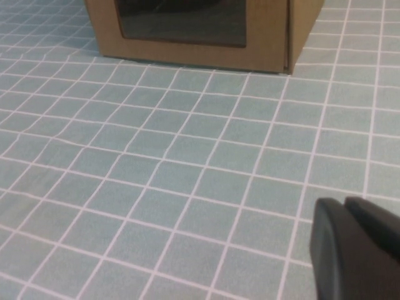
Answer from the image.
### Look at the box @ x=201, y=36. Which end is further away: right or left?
Left

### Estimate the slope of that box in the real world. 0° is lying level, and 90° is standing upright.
0°

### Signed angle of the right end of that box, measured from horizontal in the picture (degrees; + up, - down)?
-4

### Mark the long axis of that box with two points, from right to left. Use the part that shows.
x=316, y=43 and x=85, y=28

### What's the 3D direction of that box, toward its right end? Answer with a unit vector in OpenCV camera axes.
(0.90, 0.18, -0.40)

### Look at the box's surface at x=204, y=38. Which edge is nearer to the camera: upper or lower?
Upper

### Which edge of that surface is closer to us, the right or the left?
Right

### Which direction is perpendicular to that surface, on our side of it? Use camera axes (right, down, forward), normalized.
(-0.42, 0.63, -0.66)

